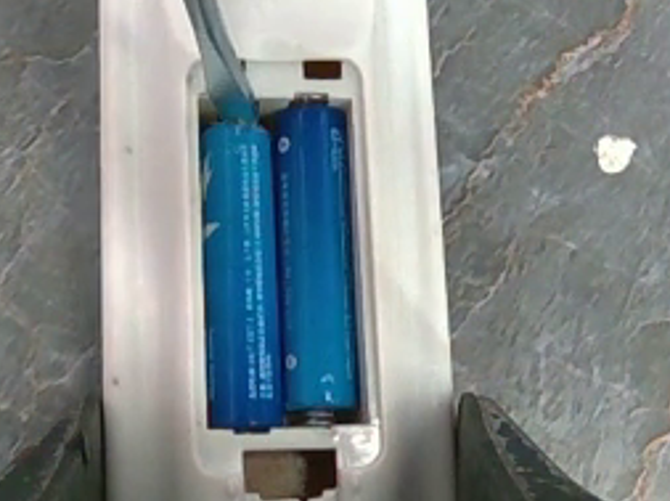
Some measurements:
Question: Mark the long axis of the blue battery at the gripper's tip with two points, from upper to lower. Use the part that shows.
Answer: (310, 96) and (322, 420)

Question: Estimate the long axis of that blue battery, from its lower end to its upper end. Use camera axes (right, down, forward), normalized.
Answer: x=-0.04, y=-0.98, z=0.20

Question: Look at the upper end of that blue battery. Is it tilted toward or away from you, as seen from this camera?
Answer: away from me

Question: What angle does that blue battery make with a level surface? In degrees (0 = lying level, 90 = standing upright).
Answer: 1°

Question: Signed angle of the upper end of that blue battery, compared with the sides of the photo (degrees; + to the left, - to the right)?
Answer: 2

